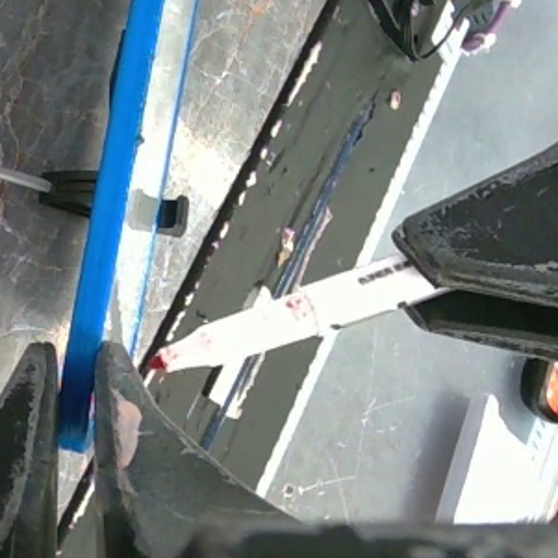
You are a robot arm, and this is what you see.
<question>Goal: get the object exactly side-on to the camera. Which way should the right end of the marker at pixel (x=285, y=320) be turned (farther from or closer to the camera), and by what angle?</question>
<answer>Turn it closer to the camera by 6 degrees.</answer>
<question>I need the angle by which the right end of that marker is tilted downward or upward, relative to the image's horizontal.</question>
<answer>Up by 19 degrees.</answer>
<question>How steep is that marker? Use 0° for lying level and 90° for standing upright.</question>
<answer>40 degrees.</answer>
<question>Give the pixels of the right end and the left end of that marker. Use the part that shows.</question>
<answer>(x=431, y=268) and (x=149, y=368)</answer>
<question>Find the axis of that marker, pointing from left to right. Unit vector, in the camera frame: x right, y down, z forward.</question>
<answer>(0.93, -0.34, 0.12)</answer>
